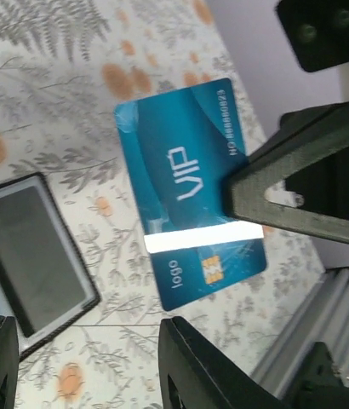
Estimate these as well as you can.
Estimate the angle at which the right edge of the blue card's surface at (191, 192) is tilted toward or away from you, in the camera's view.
Away from me by 31°.

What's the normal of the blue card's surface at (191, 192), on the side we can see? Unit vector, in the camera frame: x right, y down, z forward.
[0.48, 0.09, -0.87]

